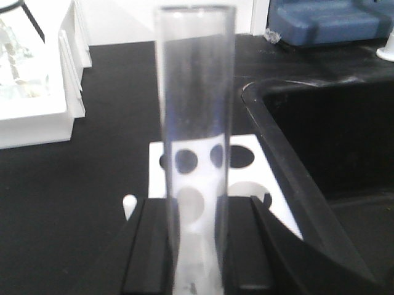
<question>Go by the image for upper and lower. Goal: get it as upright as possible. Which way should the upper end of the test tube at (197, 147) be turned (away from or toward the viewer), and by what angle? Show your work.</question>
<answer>Ends: upper (198, 5); lower (195, 294)
Axis, lower to upper (right, down, forward): [0.01, -0.89, -0.46]
Up: [-0.01, -0.75, -0.67]
Result: turn it 14 deg toward the viewer</answer>
